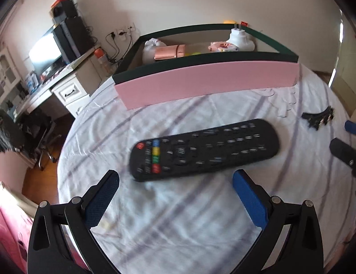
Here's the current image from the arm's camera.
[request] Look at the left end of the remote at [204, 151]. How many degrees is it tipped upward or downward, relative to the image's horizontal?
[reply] downward by 11 degrees
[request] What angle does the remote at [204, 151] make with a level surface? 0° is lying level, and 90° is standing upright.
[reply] 0 degrees
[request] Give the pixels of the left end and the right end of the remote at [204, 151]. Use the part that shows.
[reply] [128, 163] and [277, 133]
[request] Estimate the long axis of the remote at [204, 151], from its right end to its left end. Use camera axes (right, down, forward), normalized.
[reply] x=-0.98, y=0.19, z=0.08
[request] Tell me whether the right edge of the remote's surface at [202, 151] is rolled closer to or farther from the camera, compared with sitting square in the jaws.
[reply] closer to the camera
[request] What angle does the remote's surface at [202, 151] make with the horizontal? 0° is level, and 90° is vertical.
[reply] 2 degrees
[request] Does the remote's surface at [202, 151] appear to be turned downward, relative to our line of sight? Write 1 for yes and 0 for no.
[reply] 0
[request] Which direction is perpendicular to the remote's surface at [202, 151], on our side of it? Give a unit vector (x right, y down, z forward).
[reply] x=-0.17, y=-0.54, z=-0.83
